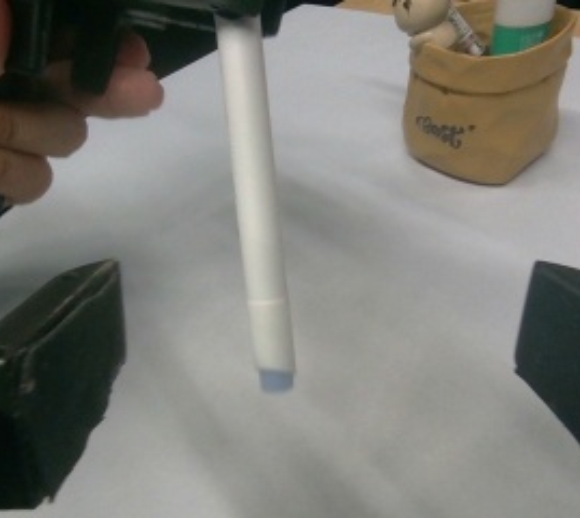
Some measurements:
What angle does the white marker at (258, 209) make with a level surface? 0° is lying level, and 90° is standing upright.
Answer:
46 deg
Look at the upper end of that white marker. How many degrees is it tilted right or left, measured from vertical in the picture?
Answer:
6 deg left
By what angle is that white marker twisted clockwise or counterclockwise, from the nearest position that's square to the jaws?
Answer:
6 deg counterclockwise
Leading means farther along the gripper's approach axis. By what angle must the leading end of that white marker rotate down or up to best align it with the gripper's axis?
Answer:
Turn it 72 deg down
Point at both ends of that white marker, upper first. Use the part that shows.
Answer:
(239, 14) and (276, 390)
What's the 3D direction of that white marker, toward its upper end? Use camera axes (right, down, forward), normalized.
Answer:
(-0.10, -1.00, 0.00)
